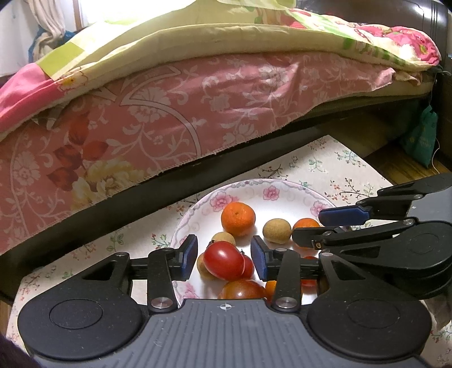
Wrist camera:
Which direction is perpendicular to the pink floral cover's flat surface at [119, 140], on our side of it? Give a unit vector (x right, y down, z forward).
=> x=0.42, y=0.29, z=-0.86
